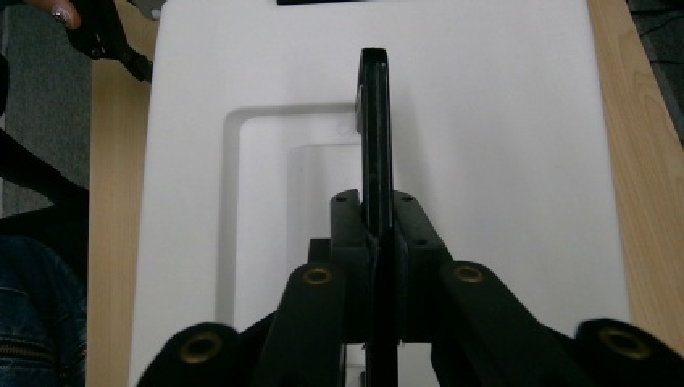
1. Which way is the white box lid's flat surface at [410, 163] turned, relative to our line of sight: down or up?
Up.
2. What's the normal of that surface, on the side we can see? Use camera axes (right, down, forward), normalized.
[-0.04, -0.15, -0.99]
